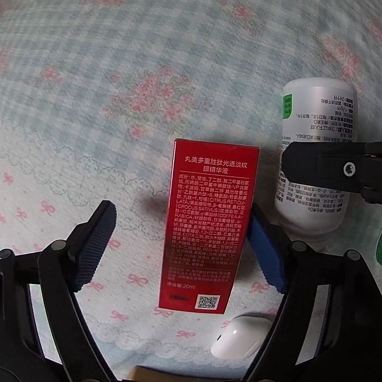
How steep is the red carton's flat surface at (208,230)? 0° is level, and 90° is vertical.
1 degree.

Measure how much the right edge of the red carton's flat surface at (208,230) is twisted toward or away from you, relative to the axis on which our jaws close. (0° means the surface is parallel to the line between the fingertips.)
5 degrees toward.

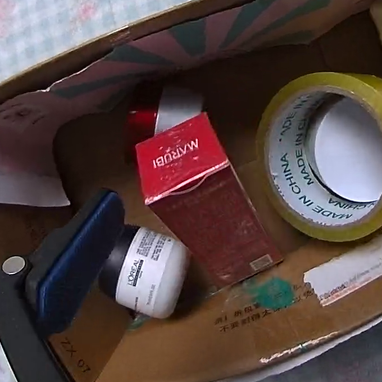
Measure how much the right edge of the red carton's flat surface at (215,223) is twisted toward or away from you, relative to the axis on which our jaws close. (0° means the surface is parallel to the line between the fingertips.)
22 degrees away.

